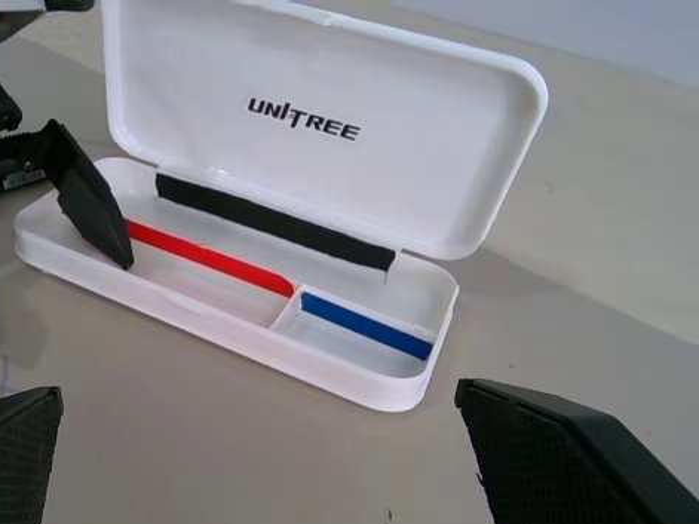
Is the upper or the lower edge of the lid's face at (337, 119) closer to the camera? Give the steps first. Normal (right, down, forward): [-0.34, 0.48, -0.81]
Result: upper
